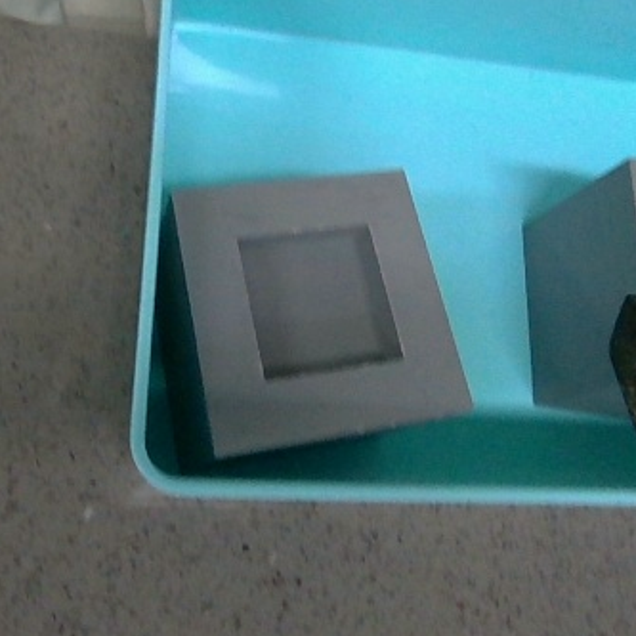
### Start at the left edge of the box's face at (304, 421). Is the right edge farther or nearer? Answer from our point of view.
Farther

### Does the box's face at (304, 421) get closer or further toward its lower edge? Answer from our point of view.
Closer

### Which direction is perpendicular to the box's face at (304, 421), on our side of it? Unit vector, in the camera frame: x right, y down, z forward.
(0.33, -0.30, -0.90)

